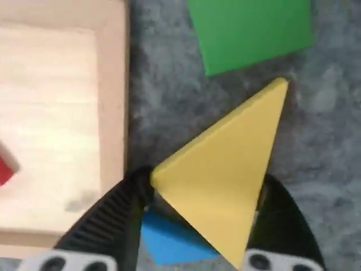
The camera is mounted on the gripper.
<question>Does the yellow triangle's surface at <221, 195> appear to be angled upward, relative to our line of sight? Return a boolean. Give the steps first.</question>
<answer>Normal (right, down, forward): x=-0.03, y=0.38, z=-0.92
Result: false</answer>
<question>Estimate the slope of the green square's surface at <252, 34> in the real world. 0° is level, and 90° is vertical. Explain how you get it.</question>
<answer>Normal (right, down, forward): x=0.00, y=0.45, z=-0.89
Up: x=-0.04, y=0.42, z=-0.90
Result: 3 degrees</answer>
